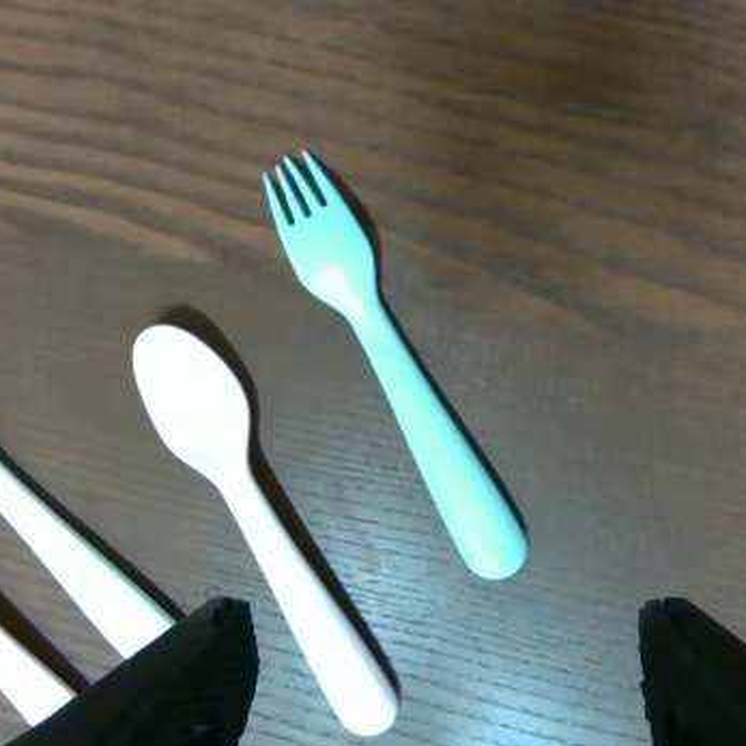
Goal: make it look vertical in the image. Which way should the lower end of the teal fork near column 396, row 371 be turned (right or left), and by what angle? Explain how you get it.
Ends: lower column 511, row 574; upper column 278, row 162
Result: turn it left by 30 deg
